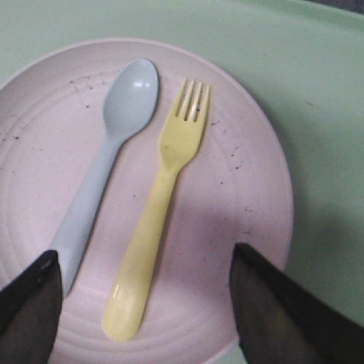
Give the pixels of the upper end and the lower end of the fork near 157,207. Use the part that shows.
198,81 and 113,340
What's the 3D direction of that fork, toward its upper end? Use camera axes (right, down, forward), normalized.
x=0.30, y=-0.94, z=0.18
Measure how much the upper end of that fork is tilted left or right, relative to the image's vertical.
18 degrees right
